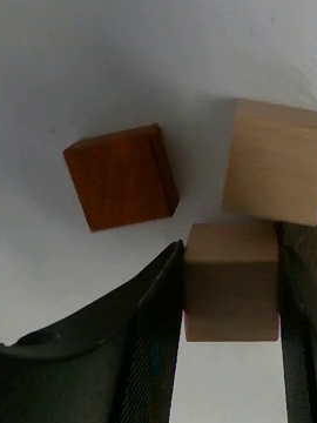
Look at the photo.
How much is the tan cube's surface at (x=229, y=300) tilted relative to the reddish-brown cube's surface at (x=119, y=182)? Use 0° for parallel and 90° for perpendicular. 8 deg
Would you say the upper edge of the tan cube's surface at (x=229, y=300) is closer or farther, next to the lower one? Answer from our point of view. closer
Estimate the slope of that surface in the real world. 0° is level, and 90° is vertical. 9 deg
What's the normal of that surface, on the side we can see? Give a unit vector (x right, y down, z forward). (-0.14, 0.23, -0.96)
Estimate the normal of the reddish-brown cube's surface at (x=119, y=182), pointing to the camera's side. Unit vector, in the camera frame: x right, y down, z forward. (-0.19, 0.35, -0.92)
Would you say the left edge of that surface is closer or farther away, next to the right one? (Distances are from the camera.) farther away
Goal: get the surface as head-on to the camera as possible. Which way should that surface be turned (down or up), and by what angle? turn it 18 deg up
